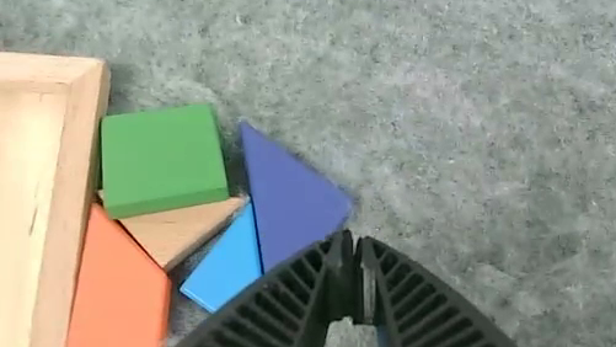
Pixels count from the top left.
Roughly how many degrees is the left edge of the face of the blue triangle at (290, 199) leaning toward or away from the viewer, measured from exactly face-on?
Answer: toward the viewer by 3 degrees
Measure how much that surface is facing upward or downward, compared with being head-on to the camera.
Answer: upward by 17 degrees
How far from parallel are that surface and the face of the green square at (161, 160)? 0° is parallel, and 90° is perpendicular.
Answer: 6 degrees
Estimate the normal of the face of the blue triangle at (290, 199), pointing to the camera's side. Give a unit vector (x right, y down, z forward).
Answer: [0.08, -0.33, -0.94]
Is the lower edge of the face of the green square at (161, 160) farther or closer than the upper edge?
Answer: closer
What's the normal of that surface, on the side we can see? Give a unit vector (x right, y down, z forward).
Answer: [0.09, -0.44, -0.90]
